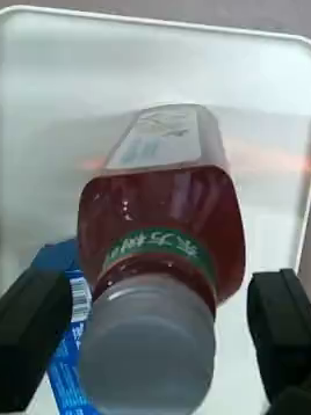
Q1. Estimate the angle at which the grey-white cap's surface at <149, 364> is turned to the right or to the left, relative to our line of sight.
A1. 7° left

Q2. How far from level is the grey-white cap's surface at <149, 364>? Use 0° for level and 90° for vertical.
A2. 4°

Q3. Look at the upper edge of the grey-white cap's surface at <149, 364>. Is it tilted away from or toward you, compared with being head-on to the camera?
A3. toward

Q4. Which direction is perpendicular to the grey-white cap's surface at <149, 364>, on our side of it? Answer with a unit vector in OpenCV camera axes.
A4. [-0.09, 0.31, -0.94]

